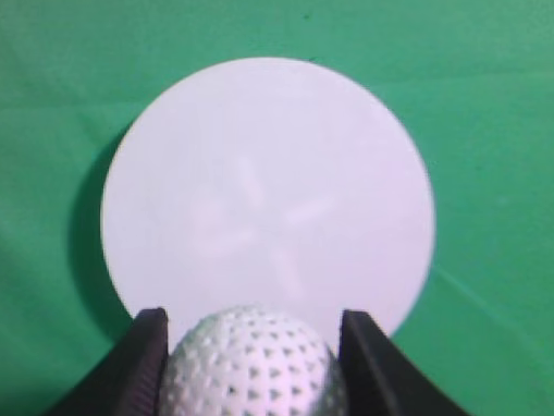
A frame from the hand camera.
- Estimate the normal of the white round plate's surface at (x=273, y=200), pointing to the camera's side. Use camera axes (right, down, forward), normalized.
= [0.01, 0.08, -1.00]
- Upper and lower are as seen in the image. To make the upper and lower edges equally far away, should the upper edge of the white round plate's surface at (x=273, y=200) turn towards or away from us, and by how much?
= Turn it away from us by 4°.
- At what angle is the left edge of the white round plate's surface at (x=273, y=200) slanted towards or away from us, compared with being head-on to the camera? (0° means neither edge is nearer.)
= 0°.
